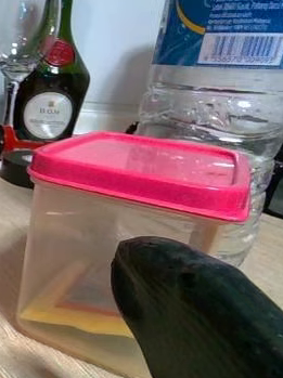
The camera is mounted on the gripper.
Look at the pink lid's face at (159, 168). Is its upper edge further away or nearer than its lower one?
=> Further away
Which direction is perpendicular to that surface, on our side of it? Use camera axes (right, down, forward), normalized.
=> [0.19, -0.96, -0.22]
